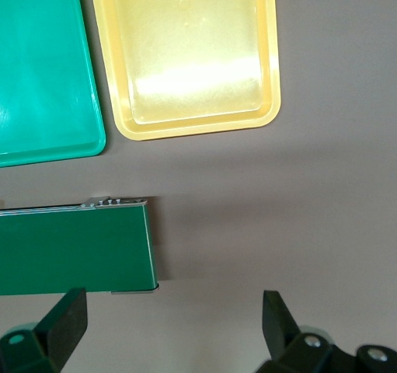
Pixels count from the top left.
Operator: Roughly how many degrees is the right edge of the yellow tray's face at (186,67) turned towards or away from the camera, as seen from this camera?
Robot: towards the camera by 6°
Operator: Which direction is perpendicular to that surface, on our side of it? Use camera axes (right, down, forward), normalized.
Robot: [-0.08, 0.24, -0.97]
